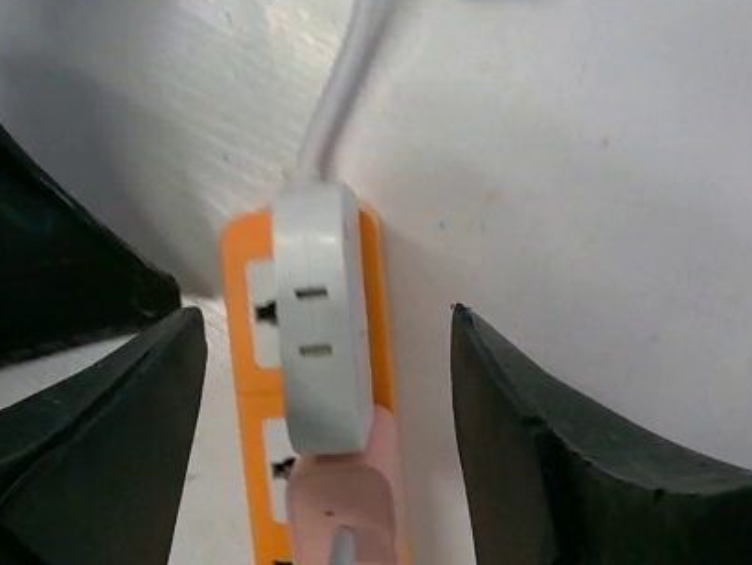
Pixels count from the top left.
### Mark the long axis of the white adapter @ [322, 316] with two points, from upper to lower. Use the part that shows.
[313, 183] and [331, 454]

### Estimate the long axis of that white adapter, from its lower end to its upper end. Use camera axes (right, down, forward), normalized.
(-0.05, -0.97, -0.23)

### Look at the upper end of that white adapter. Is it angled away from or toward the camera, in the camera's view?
Toward the camera

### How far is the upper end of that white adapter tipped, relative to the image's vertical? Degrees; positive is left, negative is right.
4

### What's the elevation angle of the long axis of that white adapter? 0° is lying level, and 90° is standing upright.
5 deg

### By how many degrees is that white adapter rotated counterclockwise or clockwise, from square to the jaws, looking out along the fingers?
4 deg counterclockwise

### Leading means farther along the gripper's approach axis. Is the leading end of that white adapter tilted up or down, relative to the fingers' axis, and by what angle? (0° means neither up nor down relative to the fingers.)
50 deg up

